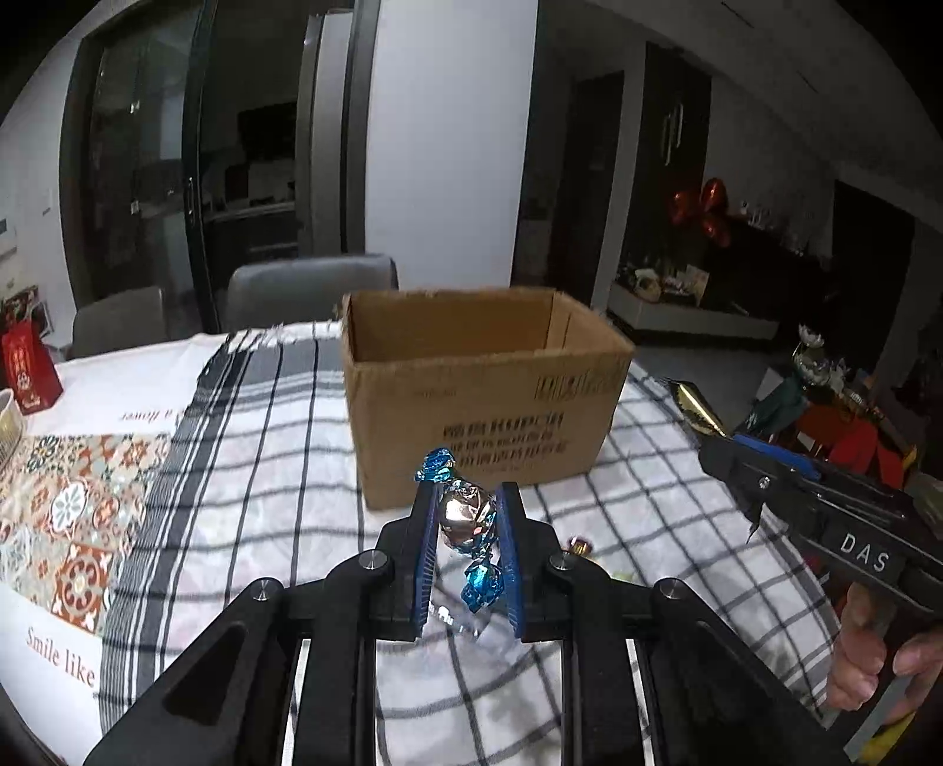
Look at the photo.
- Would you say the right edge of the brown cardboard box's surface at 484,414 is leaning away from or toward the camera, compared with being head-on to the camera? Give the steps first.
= Normal (right, down, forward): (0.27, 0.55, -0.79)
Result: away from the camera
